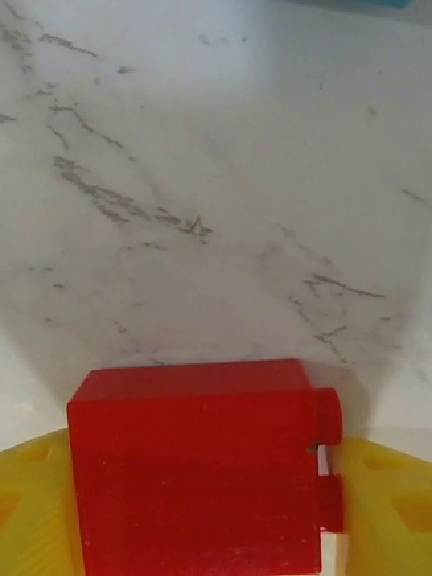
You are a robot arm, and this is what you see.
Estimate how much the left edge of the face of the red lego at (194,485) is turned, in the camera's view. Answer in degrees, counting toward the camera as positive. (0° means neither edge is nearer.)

-2

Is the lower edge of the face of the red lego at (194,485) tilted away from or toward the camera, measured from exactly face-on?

Away from the camera.

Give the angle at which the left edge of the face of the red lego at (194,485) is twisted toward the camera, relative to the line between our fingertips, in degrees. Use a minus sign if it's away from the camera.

0

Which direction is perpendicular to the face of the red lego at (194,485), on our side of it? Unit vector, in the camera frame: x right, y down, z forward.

x=0.01, y=0.13, z=-0.99

